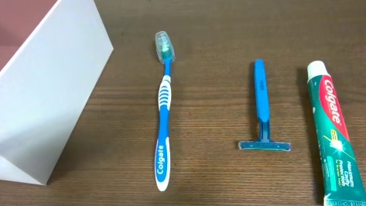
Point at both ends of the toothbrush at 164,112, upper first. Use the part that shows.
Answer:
168,31 and 160,190
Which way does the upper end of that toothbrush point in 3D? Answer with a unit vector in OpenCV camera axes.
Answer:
x=0.00, y=-0.76, z=0.65
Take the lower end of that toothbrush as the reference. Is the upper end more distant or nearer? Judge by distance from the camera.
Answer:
more distant
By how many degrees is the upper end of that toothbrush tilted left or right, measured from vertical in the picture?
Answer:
right by 3°
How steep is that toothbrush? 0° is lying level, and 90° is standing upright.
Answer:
0°
